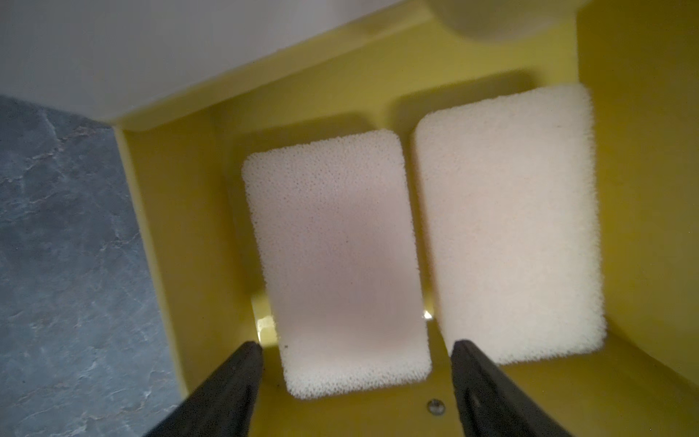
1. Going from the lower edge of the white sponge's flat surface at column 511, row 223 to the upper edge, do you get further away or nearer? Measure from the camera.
nearer
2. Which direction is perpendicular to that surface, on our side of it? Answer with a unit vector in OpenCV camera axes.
[-0.07, 0.13, -0.99]
